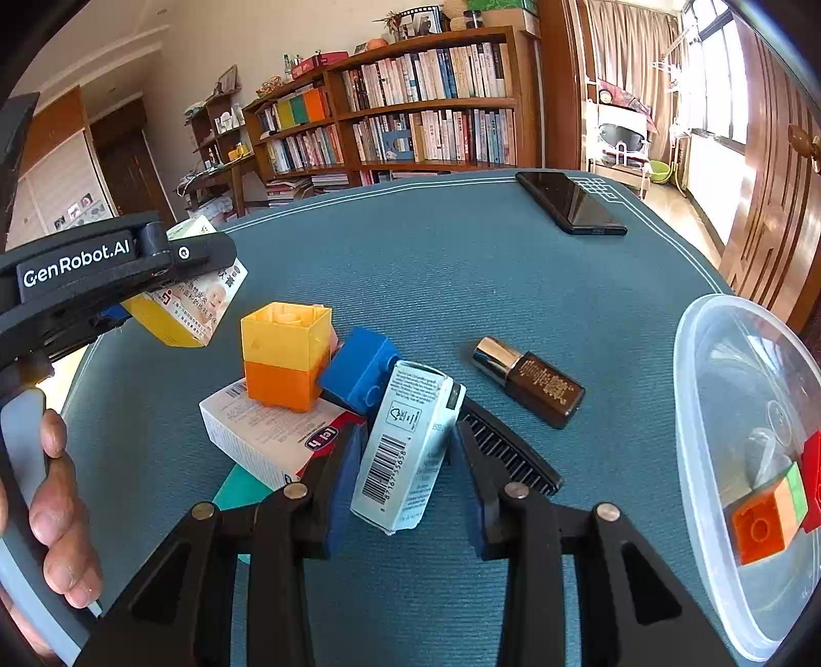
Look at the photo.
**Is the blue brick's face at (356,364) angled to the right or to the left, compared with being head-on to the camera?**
Left.

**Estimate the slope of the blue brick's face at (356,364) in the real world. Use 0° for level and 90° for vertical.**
15°.

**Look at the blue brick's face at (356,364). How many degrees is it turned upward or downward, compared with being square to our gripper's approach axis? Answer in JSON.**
{"direction": "up", "degrees": 42}

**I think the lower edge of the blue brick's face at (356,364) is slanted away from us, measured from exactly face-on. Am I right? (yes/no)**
No.

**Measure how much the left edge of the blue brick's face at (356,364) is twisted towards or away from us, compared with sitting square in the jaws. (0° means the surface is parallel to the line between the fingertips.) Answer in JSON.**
{"direction": "away", "degrees": 14}

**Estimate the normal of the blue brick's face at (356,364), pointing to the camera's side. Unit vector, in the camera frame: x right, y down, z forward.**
[-0.23, -0.49, -0.84]

